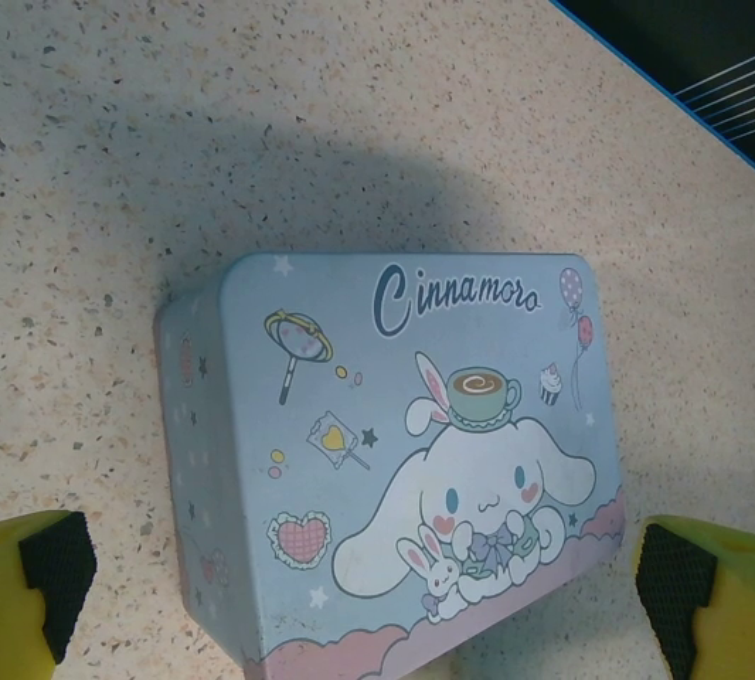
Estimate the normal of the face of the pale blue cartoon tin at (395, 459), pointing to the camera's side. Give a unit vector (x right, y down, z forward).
[0.60, -0.09, -0.80]
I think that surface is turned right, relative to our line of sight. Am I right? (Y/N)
Y
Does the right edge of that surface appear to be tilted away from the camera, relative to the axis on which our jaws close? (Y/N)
Y
